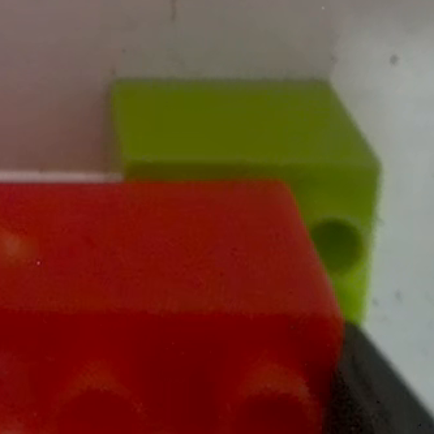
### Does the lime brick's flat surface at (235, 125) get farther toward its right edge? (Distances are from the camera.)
Yes

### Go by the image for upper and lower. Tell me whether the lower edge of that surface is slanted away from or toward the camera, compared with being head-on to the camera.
Toward the camera

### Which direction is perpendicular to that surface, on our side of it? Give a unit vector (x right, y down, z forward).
[0.08, -0.77, -0.63]

